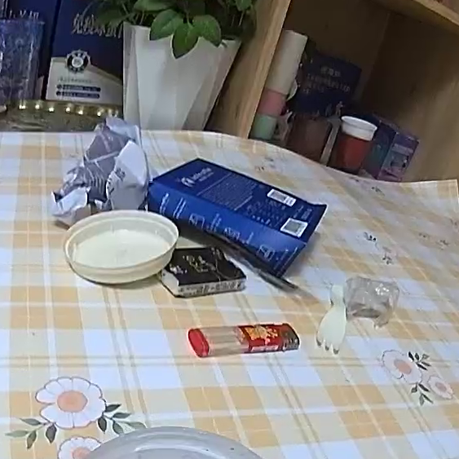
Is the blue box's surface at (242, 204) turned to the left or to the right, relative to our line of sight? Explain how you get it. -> Normal (right, down, forward): [0.29, -0.86, -0.41]
Result: Right.
